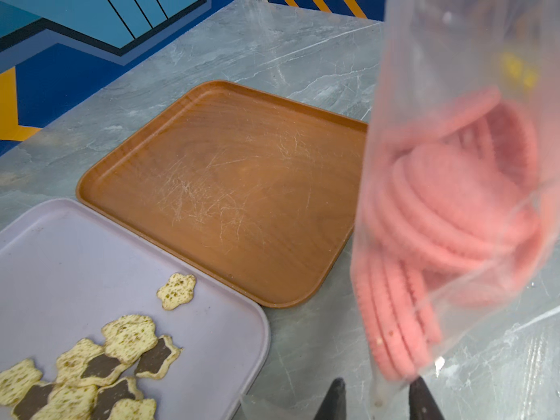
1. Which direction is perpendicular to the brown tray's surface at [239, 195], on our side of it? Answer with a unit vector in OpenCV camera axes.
[-0.32, -0.60, -0.74]
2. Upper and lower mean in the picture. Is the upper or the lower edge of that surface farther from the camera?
Upper.
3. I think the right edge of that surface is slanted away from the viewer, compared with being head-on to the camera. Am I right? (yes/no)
No.
